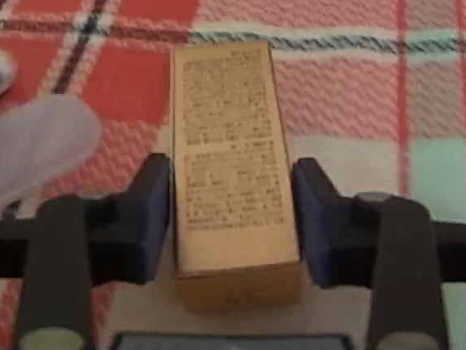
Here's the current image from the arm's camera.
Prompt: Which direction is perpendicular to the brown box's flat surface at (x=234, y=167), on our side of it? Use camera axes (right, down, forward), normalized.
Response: [-0.07, -0.52, -0.85]

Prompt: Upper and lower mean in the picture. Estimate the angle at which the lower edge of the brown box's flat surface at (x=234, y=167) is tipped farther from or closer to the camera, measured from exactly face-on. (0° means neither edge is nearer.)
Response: Closer to the camera by 32°

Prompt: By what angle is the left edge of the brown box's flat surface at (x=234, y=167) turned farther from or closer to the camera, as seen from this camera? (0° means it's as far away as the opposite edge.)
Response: Farther from the camera by 4°

